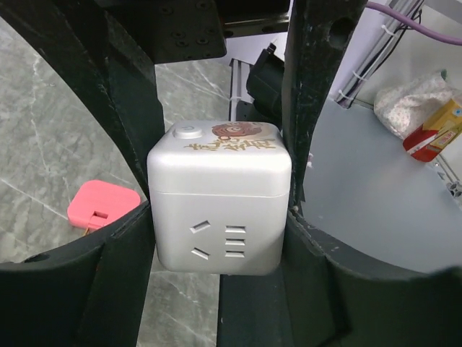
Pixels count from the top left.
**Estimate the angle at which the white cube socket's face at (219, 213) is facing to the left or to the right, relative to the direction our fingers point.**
Left by 2°

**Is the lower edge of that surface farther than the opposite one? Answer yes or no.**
Yes

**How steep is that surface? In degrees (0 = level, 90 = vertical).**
70°

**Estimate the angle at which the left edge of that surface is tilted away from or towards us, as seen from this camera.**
Away by 5°

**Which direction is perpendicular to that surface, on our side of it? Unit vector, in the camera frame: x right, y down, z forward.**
(-0.04, 0.40, -0.91)

